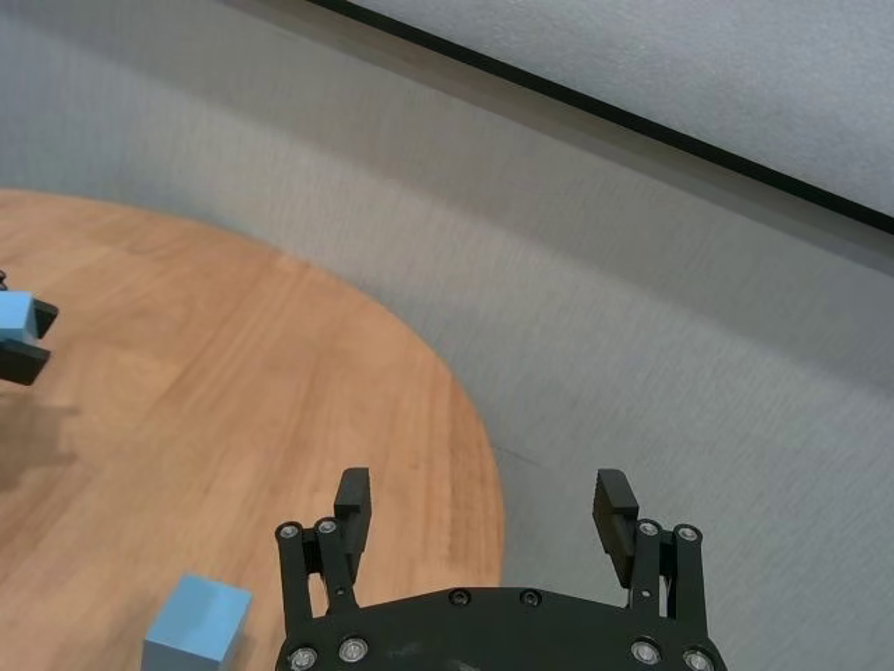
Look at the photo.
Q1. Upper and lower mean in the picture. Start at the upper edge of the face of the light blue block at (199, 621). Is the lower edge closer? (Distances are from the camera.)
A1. yes

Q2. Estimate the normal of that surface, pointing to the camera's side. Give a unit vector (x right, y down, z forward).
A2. (0.31, -0.83, -0.46)

